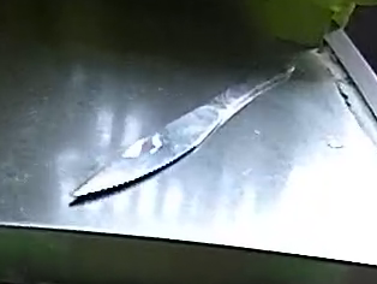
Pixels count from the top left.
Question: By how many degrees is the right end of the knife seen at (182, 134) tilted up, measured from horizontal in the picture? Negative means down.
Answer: 32

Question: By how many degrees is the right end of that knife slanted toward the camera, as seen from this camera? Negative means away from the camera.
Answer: -55

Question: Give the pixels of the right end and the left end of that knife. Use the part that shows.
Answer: (295, 65) and (72, 207)

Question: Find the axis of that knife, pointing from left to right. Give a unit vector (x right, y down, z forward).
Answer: [0.51, -0.34, 0.79]

